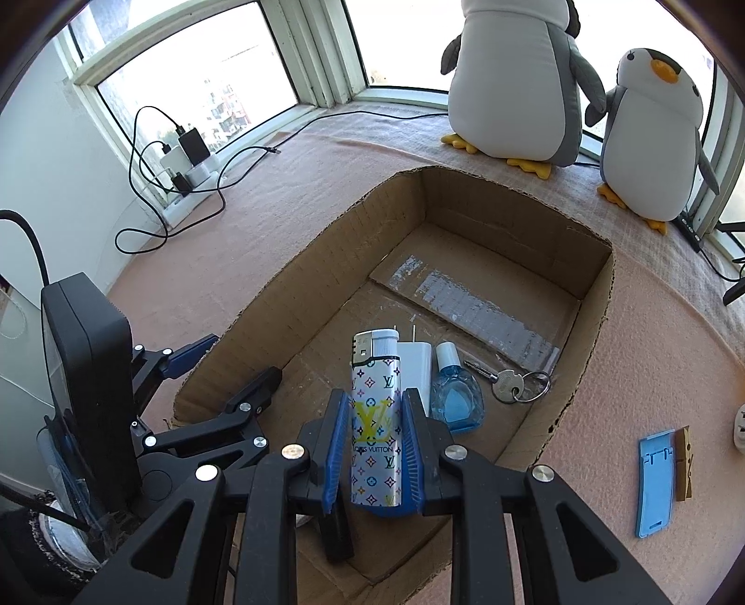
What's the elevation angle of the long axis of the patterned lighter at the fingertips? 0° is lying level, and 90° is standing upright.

13 deg

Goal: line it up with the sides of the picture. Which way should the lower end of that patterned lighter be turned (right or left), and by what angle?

Turn it right by 1 deg

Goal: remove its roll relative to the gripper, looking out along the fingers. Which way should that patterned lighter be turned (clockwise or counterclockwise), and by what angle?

Turn it counterclockwise by 1 deg

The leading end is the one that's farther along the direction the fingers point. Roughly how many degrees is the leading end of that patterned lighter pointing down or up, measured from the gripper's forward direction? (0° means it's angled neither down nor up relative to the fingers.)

Up by 59 deg

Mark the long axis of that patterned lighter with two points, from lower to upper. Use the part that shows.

[375, 511] and [377, 329]

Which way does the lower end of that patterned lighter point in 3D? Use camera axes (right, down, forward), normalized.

x=-0.01, y=0.94, z=-0.34

